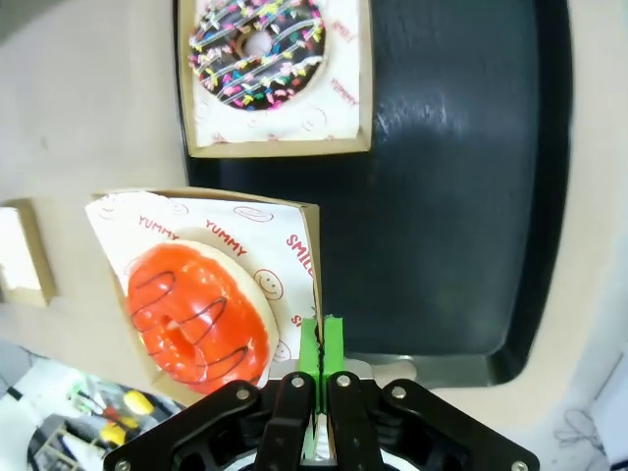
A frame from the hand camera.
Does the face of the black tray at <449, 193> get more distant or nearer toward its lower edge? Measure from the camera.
More distant
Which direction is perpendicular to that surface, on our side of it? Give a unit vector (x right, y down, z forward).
(-0.19, 0.36, -0.91)
